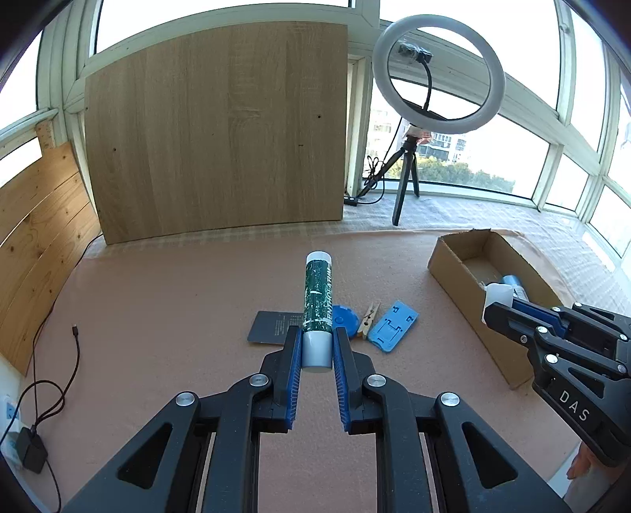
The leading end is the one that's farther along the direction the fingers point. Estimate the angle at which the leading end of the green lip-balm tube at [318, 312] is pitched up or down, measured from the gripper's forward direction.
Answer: up by 30°
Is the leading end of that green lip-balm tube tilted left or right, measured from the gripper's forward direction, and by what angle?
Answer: right by 2°
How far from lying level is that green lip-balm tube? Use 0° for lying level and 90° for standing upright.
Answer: 3°
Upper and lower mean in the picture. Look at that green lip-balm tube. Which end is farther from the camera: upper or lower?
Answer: the upper end
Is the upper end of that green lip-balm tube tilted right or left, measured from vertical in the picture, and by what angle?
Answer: right by 2°
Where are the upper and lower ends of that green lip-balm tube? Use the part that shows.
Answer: [320, 251] and [315, 372]
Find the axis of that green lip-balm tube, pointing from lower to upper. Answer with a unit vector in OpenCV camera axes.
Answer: (0.04, -0.68, 0.74)
